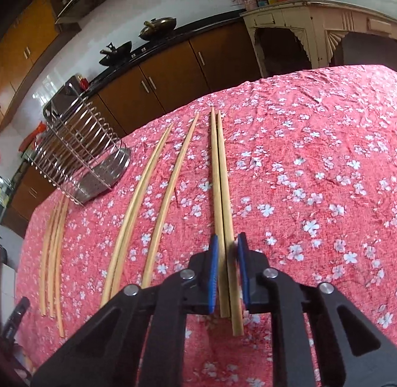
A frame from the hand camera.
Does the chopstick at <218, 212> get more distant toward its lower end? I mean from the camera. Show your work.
Ends: lower <226, 317>; upper <212, 106>
Axis, upper to lower (right, down, forward): x=-0.02, y=0.79, z=-0.61
Result: no
